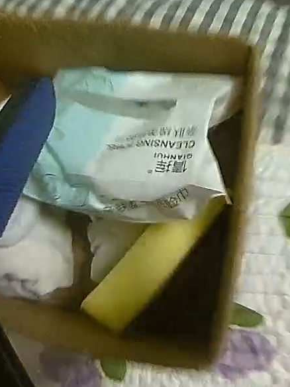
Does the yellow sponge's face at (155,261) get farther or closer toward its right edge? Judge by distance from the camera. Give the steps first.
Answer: Normal (right, down, forward): (-0.17, -0.29, -0.94)
Result: Closer
